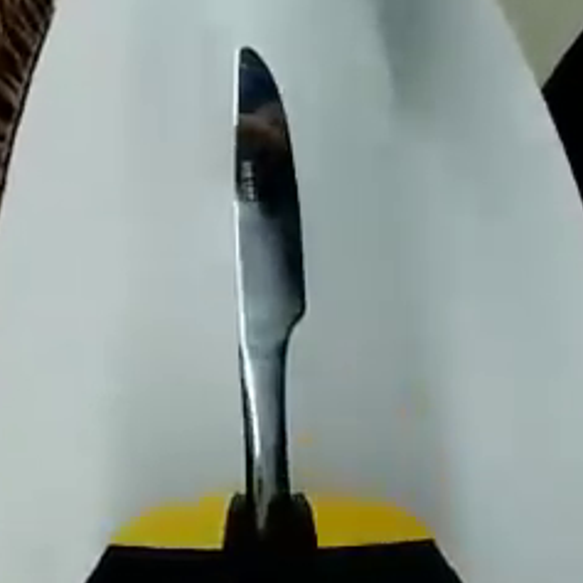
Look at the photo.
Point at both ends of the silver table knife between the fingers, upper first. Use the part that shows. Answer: (262, 47) and (268, 532)
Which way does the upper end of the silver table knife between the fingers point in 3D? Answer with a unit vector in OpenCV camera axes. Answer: x=-0.03, y=-0.94, z=0.33
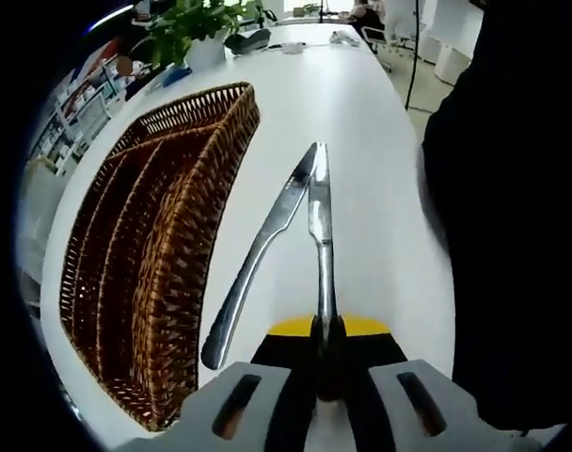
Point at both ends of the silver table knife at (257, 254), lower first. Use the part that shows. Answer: (206, 367) and (320, 145)
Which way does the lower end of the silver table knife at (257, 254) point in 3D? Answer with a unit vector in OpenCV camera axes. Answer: x=-0.44, y=0.83, z=-0.34
